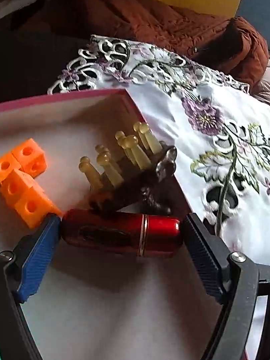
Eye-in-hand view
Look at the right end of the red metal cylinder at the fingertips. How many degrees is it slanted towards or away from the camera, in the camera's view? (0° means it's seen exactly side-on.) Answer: away from the camera by 1°
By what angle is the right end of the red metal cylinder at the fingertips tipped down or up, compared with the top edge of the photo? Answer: down by 5°
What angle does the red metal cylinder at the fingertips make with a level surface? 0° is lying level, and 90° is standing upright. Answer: 10°
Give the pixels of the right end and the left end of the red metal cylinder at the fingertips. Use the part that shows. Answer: 182,237 and 60,226
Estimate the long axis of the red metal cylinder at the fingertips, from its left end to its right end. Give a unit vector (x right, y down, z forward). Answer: x=0.99, y=0.09, z=0.05
